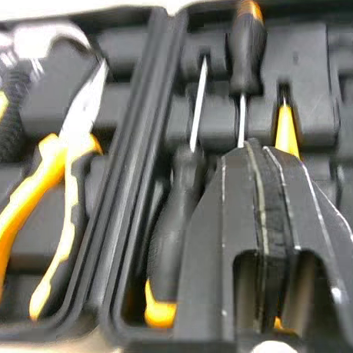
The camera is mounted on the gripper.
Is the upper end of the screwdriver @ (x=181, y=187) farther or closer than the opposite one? farther
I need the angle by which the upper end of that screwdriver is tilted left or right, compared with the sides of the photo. right by 12 degrees
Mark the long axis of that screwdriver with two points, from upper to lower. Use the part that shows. (x=210, y=58) and (x=152, y=327)
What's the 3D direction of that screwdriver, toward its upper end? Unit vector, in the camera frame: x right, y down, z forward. (0.20, -0.87, 0.45)
